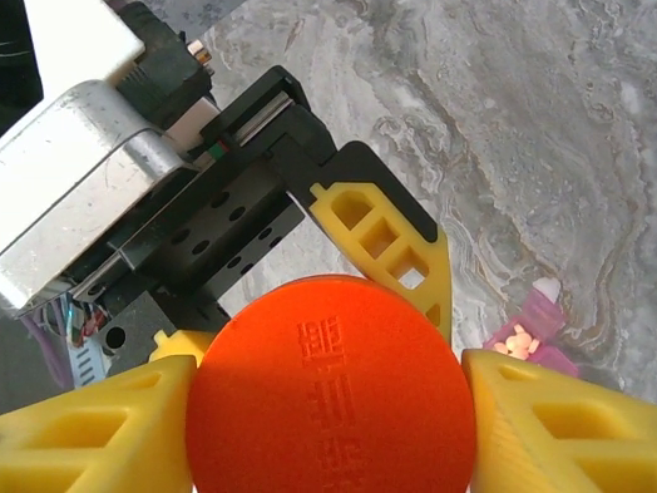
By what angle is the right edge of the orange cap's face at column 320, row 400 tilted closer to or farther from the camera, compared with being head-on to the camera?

closer by 3°

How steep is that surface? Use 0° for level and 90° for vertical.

24°

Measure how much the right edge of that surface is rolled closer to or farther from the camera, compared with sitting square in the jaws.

closer by 2°

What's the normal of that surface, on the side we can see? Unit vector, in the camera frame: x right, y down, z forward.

(-0.03, -0.11, -0.99)

